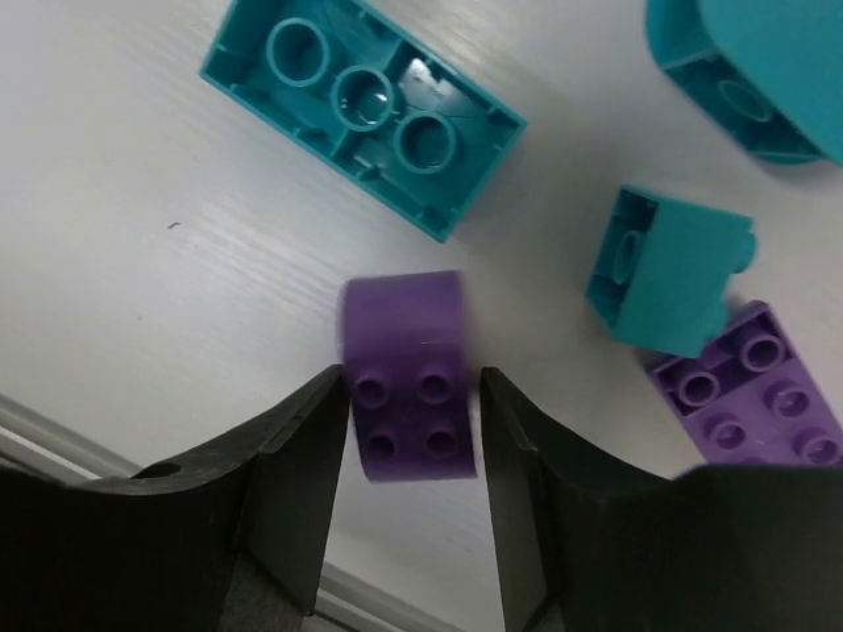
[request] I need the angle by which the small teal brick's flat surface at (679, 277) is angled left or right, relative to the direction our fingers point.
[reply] left by 6 degrees
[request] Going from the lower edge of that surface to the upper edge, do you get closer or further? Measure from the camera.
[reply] closer
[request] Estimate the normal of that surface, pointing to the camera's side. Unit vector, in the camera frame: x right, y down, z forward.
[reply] (-0.12, 0.32, -0.94)
